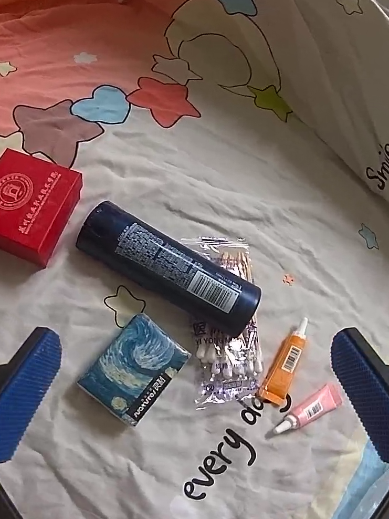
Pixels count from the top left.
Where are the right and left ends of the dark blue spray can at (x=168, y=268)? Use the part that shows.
(x=251, y=318) and (x=87, y=217)
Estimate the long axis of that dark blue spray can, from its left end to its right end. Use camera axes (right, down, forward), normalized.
(0.85, 0.52, -0.04)
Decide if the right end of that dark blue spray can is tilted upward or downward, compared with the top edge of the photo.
down
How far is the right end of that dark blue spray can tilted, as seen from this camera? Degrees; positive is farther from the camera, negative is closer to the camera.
-6
